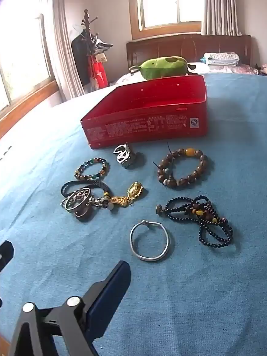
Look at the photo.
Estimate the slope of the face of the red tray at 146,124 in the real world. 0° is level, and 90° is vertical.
87°

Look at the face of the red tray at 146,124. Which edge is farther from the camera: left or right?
Left

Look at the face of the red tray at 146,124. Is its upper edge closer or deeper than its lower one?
Closer

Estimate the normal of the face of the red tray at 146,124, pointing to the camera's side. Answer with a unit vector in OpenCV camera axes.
[-0.23, 0.66, -0.71]

